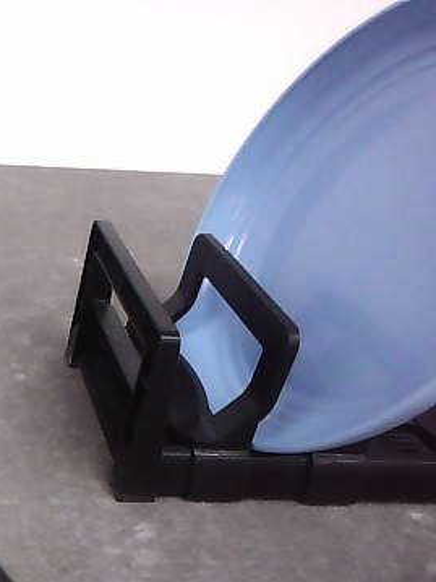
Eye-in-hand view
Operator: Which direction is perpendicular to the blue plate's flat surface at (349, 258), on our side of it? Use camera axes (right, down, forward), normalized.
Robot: x=-0.78, y=-0.37, z=-0.51
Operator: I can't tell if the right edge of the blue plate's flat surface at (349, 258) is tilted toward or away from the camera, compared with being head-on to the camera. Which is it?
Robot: Toward the camera
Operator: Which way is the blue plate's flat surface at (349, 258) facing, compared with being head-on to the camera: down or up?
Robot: Up
